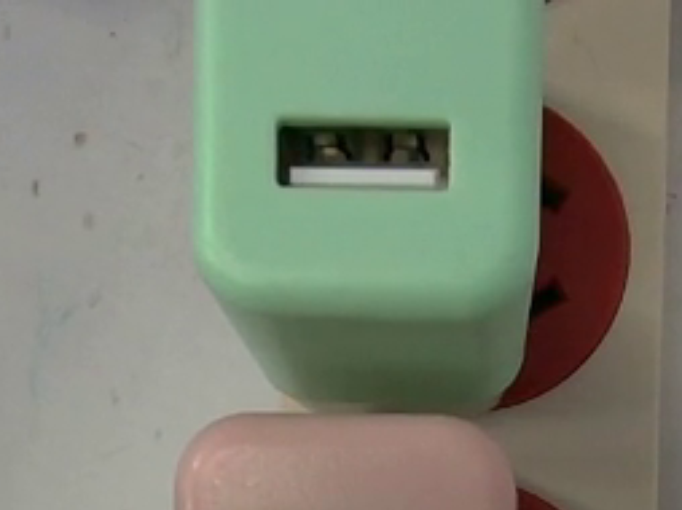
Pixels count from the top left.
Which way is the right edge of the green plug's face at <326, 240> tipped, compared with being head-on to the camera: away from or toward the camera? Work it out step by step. Normal (right, down, forward): (-0.20, -0.30, -0.93)
Result: Toward.
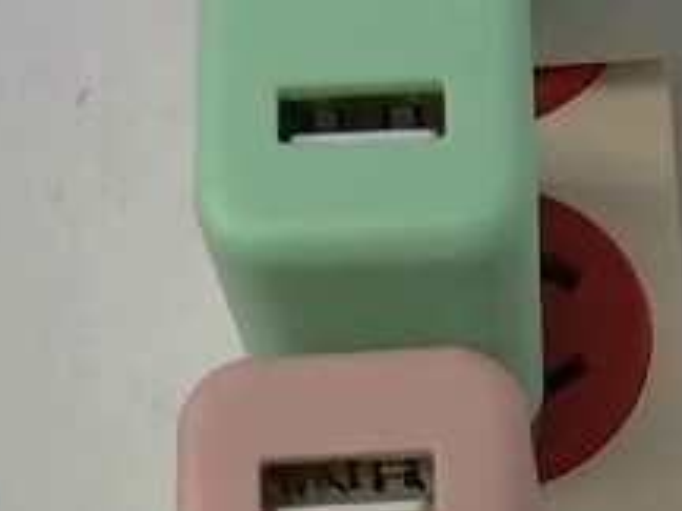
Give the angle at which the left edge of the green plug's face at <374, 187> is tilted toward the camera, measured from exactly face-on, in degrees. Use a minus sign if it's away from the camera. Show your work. Normal (right, down, forward): (-0.09, -0.58, -0.81)
Result: -5
